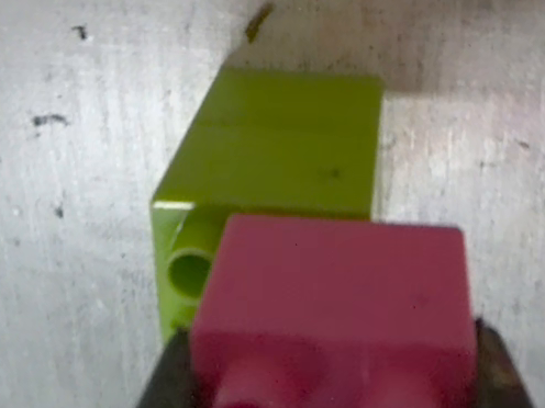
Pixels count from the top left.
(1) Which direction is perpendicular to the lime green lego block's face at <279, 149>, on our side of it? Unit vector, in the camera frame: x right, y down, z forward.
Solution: (-0.01, -0.73, -0.69)
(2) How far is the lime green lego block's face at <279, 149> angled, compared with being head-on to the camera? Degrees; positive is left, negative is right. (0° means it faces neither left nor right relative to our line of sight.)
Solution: 1
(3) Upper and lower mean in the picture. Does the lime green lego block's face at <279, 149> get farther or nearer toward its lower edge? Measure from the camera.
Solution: Nearer.
